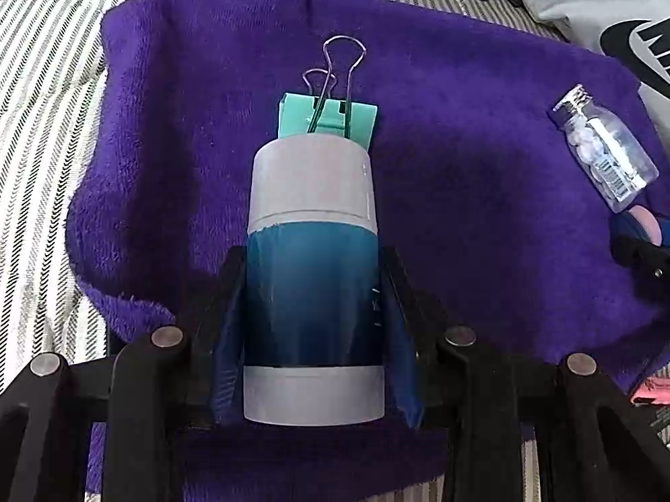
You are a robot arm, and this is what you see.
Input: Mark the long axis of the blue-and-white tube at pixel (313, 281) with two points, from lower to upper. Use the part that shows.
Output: (313, 426) and (313, 134)
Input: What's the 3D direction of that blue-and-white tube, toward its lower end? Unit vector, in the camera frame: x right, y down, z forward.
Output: (0.02, 0.97, -0.22)
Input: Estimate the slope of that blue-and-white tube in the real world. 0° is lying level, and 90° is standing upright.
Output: 4°
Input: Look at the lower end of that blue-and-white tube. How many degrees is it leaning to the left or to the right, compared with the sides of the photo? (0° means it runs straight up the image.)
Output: 0°
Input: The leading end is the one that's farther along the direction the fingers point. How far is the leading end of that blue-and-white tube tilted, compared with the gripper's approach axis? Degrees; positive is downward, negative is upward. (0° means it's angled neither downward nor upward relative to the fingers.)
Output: -48
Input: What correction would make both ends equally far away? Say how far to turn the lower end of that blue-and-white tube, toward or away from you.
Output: turn it away from me by 10°
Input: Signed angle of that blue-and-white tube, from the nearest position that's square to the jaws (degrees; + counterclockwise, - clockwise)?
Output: 0
